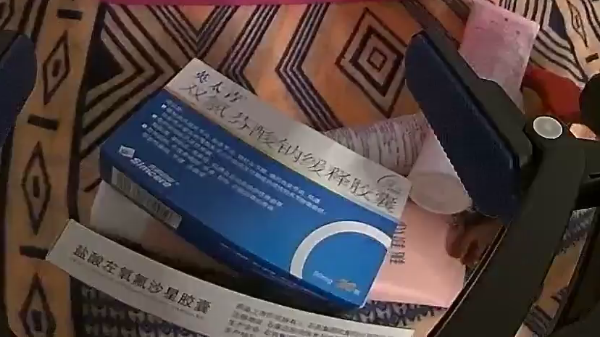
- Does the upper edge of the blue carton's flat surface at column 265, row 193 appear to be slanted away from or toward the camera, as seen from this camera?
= Away from the camera
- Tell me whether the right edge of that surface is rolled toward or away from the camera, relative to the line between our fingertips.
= Away from the camera
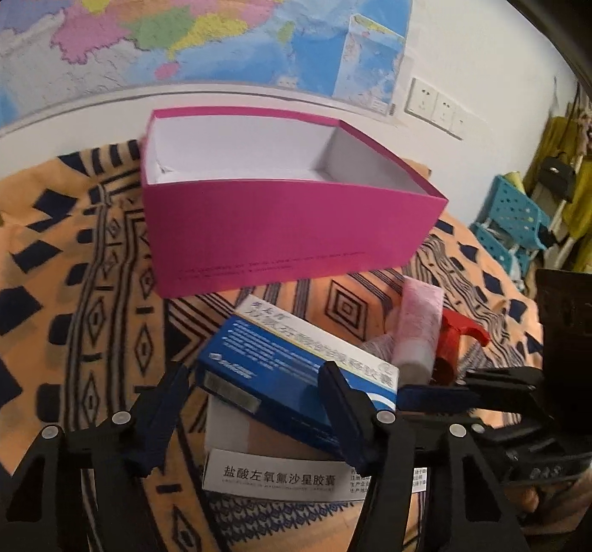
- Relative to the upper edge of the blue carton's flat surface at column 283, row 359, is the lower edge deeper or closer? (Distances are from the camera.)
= Closer
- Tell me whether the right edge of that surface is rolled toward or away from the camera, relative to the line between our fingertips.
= Away from the camera
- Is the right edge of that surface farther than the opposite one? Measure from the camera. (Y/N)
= Y
